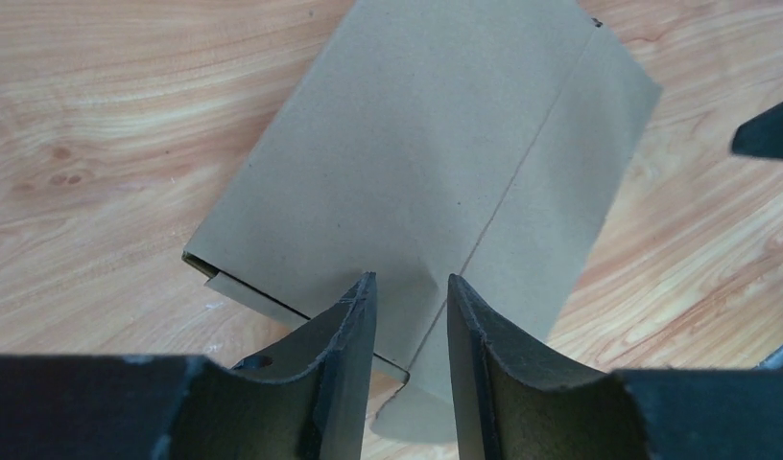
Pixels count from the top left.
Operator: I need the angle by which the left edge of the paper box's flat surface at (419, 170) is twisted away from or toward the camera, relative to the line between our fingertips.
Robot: Toward by 17 deg
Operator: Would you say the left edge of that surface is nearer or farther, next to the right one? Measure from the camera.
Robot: Nearer
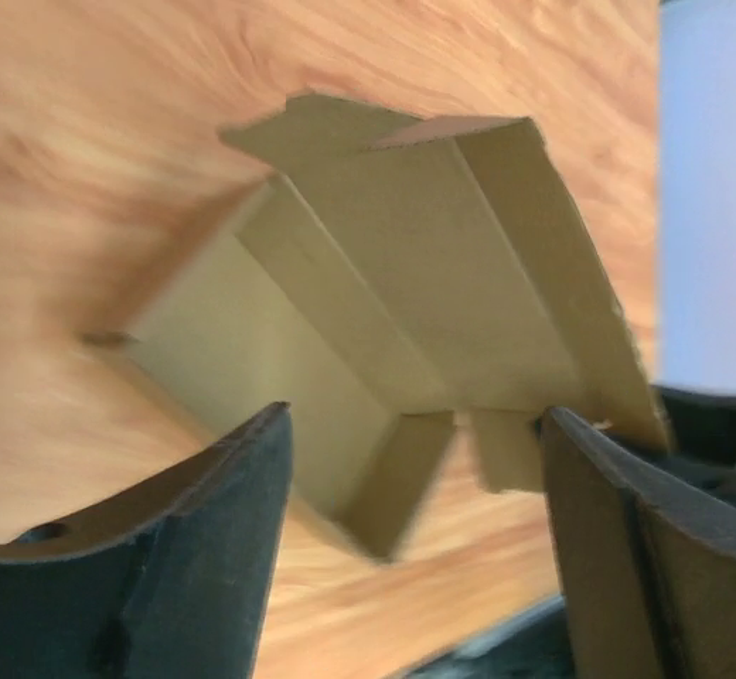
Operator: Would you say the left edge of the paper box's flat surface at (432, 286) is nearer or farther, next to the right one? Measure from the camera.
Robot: Farther
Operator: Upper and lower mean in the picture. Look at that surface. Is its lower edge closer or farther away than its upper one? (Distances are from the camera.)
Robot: Farther away
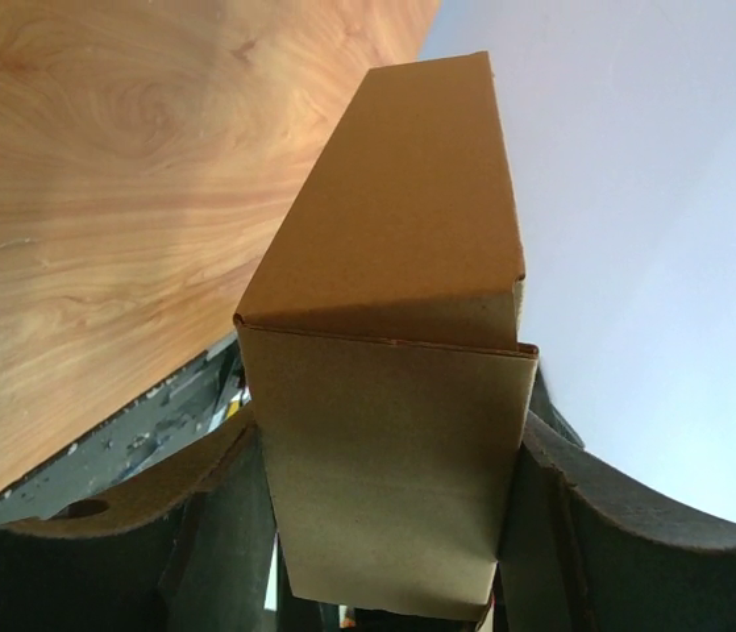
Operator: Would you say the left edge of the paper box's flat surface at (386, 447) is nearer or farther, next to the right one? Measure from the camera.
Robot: Farther
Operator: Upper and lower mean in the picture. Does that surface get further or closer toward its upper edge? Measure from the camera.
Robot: Closer
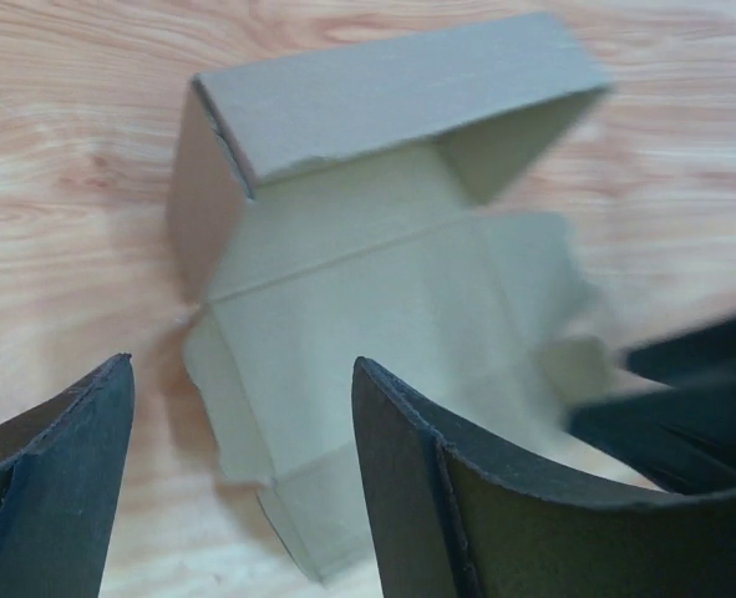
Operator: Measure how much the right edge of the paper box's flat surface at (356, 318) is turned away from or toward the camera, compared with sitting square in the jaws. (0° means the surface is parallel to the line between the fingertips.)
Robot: Away by 17 deg
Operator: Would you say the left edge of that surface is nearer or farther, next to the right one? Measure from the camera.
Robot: Nearer
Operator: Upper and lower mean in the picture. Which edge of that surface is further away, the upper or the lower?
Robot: Upper
